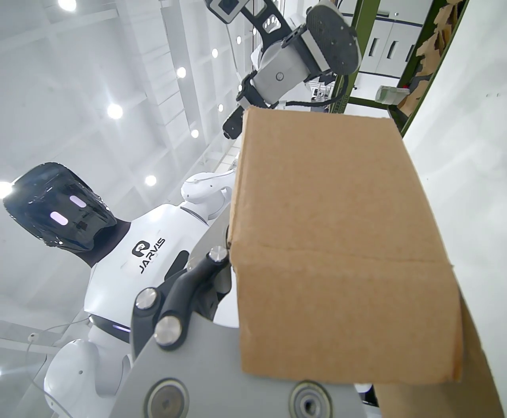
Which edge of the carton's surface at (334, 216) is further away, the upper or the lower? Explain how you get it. Normal (right, down, forward): [0.00, -0.51, -0.86]
Result: Upper
